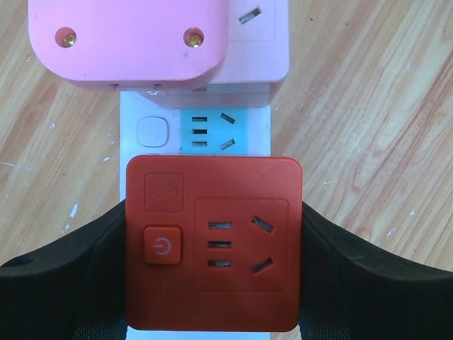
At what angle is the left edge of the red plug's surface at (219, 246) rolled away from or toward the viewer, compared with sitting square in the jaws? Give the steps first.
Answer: Normal (right, down, forward): (0.04, 0.04, -1.00)
Line between the fingertips: (1.00, 0.02, 0.02)
Result: 1° toward
